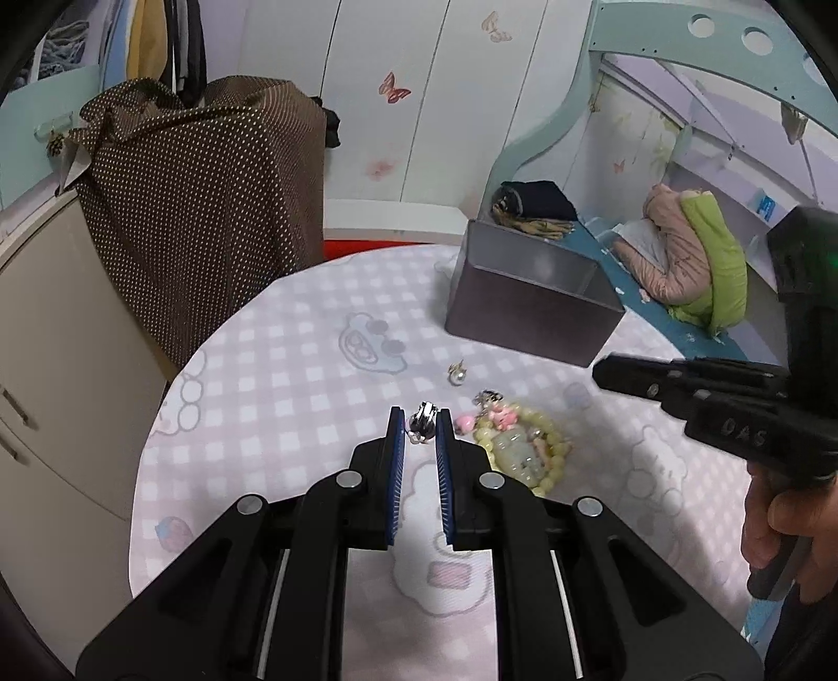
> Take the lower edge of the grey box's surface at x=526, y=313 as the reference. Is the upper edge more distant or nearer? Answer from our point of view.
Nearer
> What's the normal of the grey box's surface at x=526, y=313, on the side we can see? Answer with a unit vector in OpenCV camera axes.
[-0.16, 0.66, -0.73]
